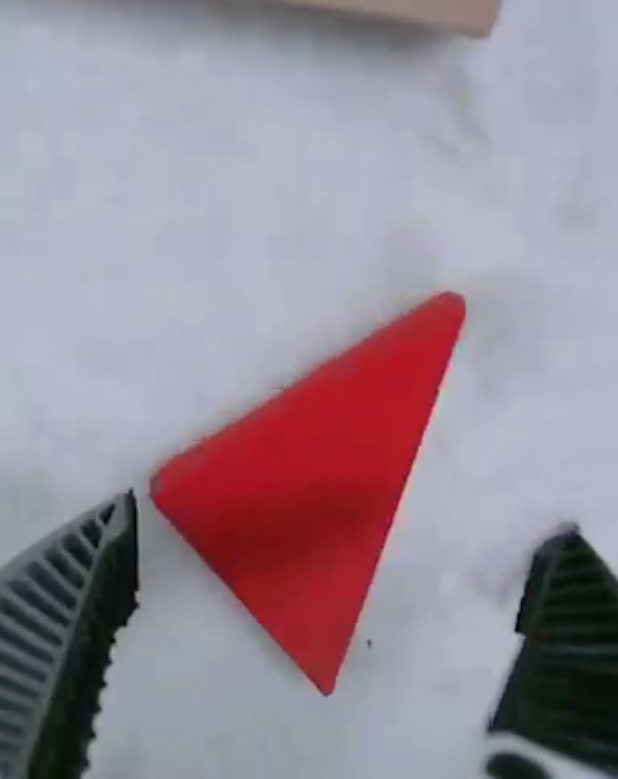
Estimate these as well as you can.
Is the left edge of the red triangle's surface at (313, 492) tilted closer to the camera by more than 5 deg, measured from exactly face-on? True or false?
True.
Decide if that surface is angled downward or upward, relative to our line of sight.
Downward.
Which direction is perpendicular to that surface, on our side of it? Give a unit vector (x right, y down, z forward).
[0.26, 0.39, -0.88]
